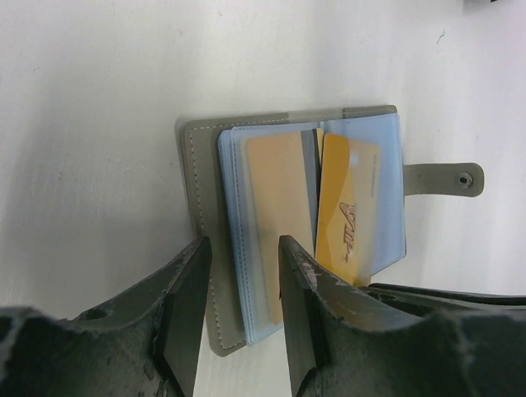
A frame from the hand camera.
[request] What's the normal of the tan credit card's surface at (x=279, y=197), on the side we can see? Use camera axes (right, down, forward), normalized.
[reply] [0.64, 0.06, -0.77]
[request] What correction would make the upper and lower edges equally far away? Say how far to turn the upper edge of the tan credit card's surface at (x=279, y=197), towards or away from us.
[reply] turn it away from us by 5°
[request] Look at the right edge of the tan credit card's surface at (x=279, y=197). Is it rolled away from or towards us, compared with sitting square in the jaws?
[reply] away
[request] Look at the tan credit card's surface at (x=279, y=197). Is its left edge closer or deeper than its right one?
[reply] closer
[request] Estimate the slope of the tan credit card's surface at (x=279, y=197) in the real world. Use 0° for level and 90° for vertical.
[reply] 1°
